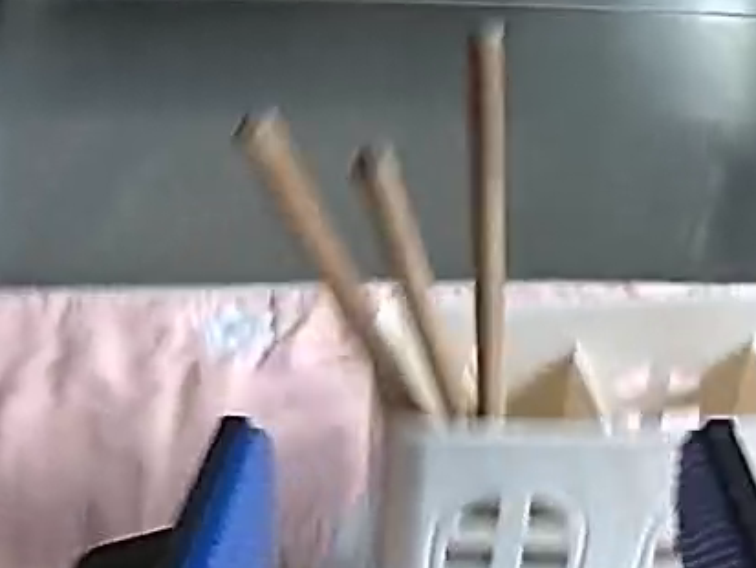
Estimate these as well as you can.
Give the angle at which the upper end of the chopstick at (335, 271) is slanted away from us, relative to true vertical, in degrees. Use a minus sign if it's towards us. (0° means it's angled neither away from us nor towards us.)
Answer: -11
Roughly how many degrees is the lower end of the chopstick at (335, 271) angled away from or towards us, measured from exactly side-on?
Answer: 39 degrees away from us.
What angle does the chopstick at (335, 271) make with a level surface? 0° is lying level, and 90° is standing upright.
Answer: 64 degrees.
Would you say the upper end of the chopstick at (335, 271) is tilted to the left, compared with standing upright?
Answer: Yep.
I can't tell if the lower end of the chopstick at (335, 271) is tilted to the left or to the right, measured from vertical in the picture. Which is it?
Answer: To the right.
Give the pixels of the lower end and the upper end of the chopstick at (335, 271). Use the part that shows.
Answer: (420, 425) and (251, 115)
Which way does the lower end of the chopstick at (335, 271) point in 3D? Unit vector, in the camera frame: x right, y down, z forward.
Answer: (0.36, 0.69, 0.63)
